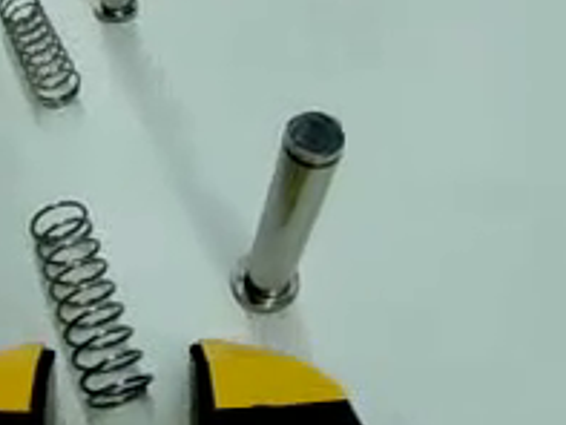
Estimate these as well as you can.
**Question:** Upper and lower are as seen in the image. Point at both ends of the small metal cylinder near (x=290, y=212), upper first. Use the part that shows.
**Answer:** (x=323, y=113) and (x=253, y=309)

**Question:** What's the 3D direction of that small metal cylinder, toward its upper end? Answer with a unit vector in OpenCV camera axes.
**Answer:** [0.18, -0.56, -0.81]

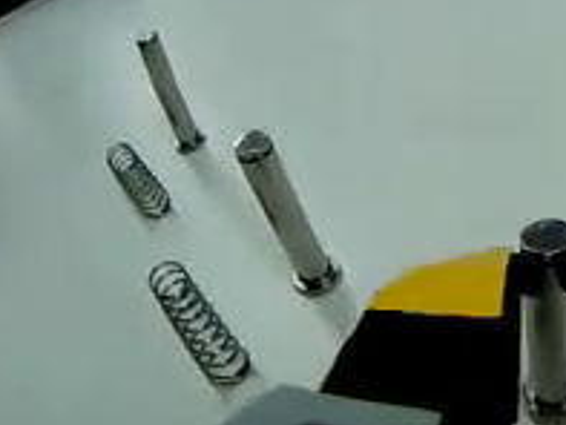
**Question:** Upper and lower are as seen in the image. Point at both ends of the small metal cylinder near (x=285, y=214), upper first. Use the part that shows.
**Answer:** (x=248, y=132) and (x=326, y=292)

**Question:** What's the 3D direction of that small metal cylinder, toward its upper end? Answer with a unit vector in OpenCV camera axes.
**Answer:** [-0.32, -0.71, -0.63]

